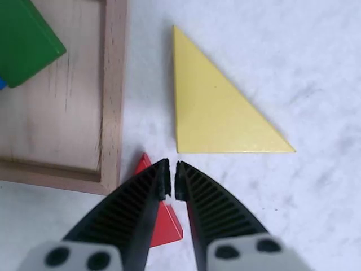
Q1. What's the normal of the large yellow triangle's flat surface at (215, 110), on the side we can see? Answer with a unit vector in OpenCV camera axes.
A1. (-0.03, 0.35, -0.94)

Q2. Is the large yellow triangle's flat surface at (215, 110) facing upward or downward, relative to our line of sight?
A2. down

